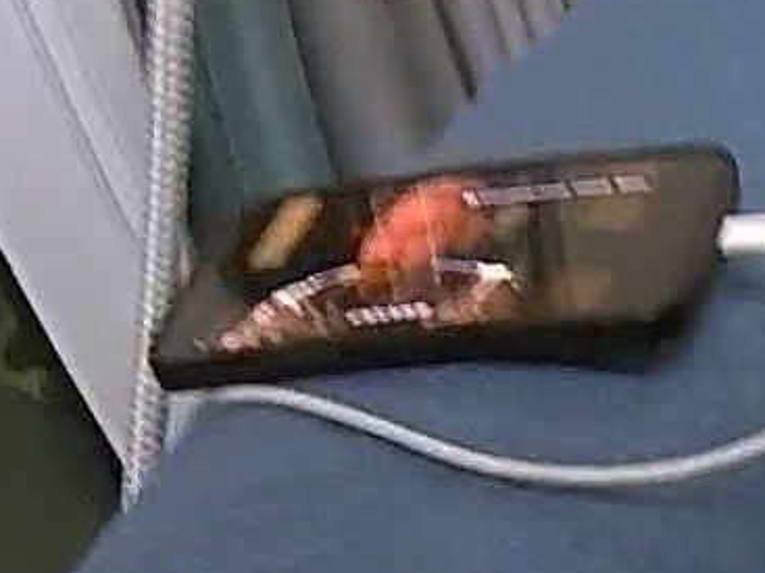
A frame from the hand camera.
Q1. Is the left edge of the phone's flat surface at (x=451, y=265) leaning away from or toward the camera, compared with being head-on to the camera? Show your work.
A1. Normal (right, down, forward): x=-0.32, y=-0.79, z=-0.52
Result: away

